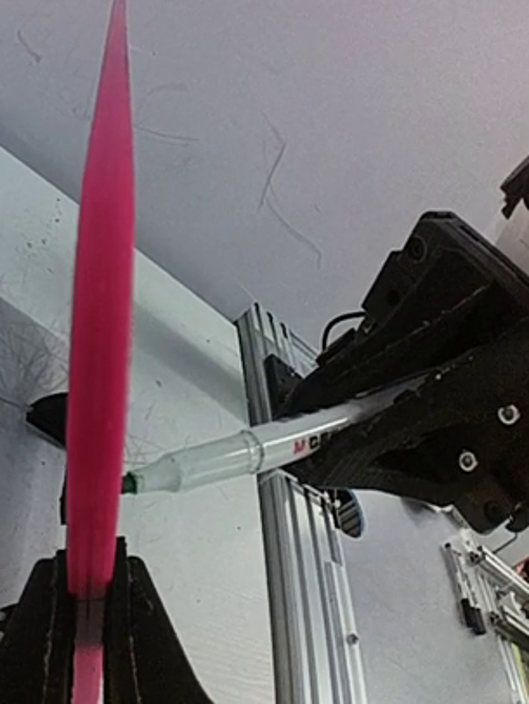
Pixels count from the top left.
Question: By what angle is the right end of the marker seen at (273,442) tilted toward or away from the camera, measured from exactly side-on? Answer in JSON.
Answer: {"direction": "away", "degrees": 41}

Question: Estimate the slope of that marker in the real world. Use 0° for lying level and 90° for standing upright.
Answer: 26°

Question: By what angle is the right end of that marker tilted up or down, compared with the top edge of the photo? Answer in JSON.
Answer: {"direction": "up", "degrees": 19}

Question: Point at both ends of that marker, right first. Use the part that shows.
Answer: (420,385) and (123,490)

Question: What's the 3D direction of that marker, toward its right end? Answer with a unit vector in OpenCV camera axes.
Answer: (0.76, -0.18, 0.63)

